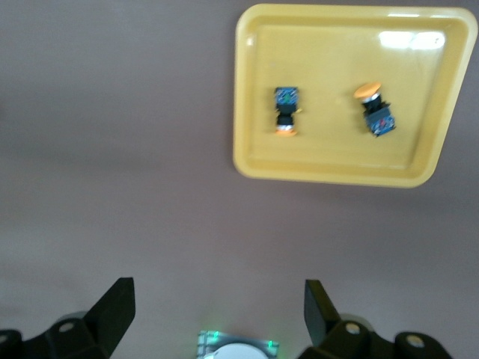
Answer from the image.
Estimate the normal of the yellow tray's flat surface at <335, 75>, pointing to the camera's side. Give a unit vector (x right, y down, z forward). (-0.10, 0.38, -0.92)
